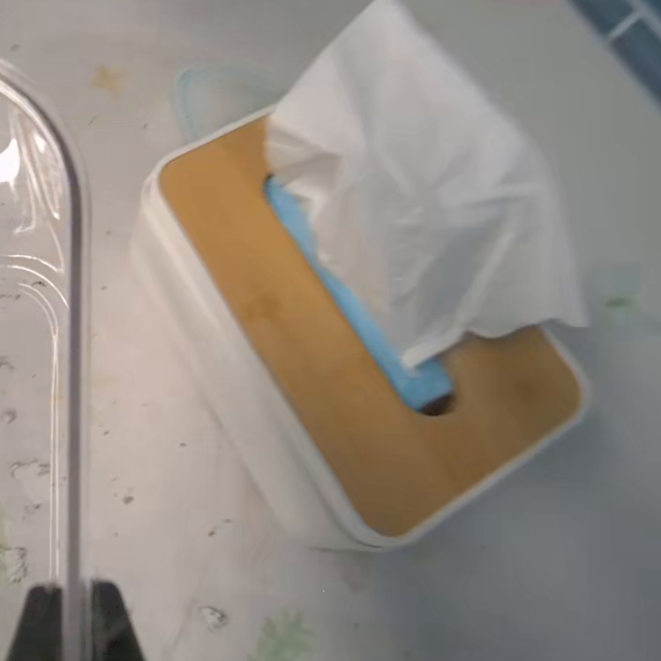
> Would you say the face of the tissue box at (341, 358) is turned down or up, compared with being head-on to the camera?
up
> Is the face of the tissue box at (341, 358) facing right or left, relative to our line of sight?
right
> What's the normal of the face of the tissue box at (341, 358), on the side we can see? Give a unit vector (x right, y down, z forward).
x=0.42, y=-0.32, z=-0.85
